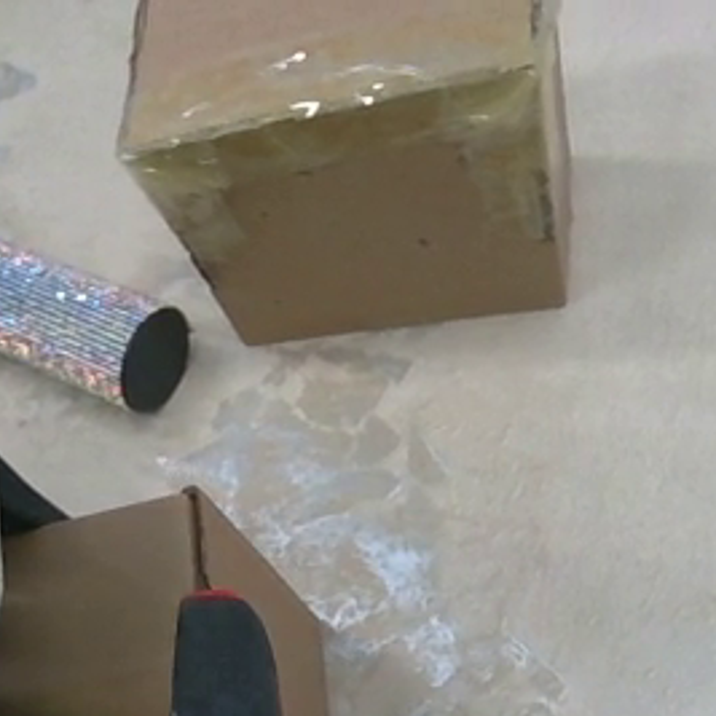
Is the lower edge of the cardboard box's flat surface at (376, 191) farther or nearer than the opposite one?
Farther.
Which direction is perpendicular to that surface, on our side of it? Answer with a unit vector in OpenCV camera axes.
x=-0.03, y=0.86, z=-0.51
